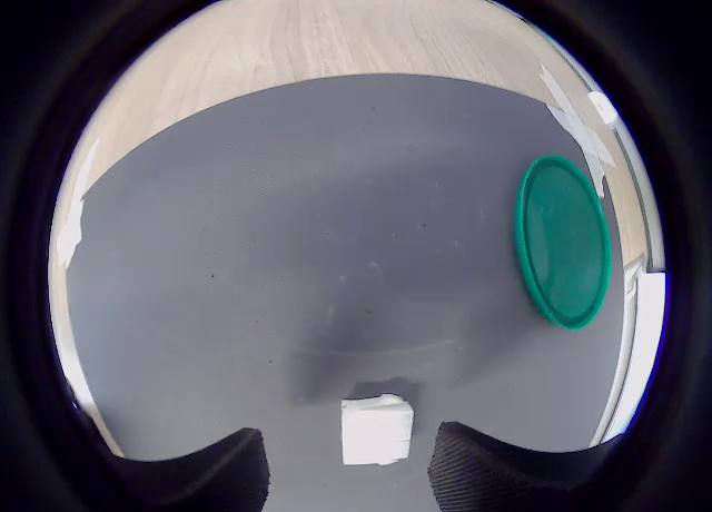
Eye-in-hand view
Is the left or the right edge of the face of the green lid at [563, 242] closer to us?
left
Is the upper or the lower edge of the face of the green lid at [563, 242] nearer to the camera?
lower
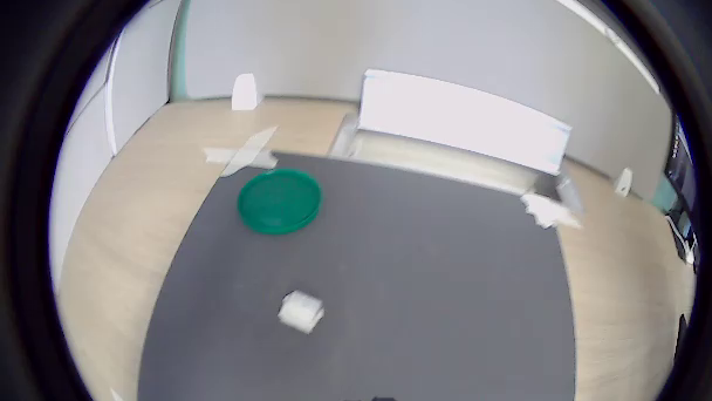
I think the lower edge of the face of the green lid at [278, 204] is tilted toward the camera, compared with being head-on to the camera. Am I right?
yep
